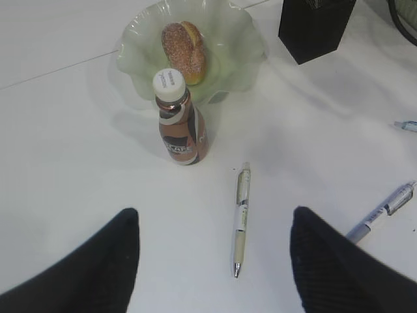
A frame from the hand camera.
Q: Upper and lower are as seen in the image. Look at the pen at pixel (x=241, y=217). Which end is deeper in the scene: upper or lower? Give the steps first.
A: Ends: lower (x=237, y=278); upper (x=245, y=162)
Axis, upper to lower (right, down, forward): x=-0.11, y=0.91, z=-0.40
Result: Upper.
